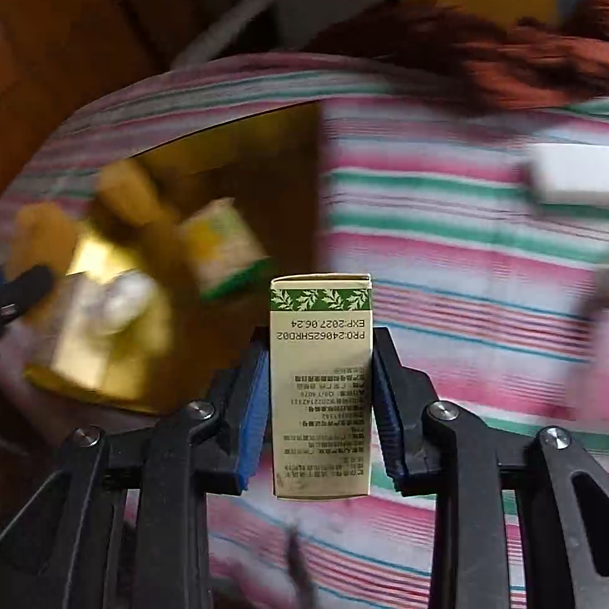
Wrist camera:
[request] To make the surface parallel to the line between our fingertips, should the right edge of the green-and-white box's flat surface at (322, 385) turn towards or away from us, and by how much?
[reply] turn it 3 degrees towards us
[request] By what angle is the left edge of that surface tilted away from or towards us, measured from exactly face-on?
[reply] 3 degrees towards
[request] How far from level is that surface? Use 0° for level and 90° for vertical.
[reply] 32 degrees
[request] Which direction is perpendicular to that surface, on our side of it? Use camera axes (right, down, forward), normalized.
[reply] [0.01, -0.03, -1.00]
